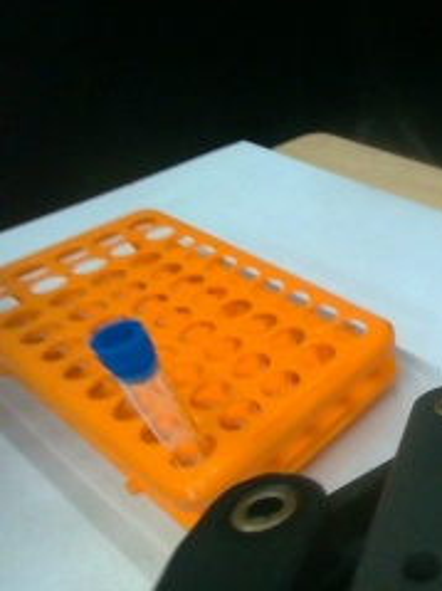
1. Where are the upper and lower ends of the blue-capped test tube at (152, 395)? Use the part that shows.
(110, 324) and (193, 464)
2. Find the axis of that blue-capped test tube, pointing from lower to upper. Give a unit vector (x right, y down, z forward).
[-0.24, -0.73, -0.64]
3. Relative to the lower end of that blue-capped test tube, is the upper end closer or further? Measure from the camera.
closer
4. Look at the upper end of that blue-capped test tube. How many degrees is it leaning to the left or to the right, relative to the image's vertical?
31° left
